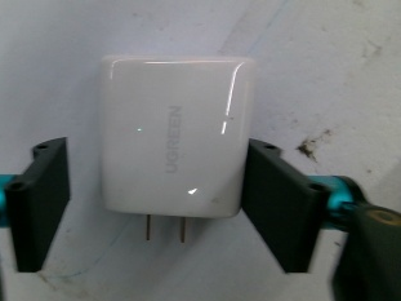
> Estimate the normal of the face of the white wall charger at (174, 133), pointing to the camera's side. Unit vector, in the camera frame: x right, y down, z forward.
[0.15, 0.19, -0.97]
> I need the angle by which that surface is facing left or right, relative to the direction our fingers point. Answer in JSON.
{"direction": "left", "degrees": 5}
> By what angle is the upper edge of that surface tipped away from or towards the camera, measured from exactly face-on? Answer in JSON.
{"direction": "towards", "degrees": 8}
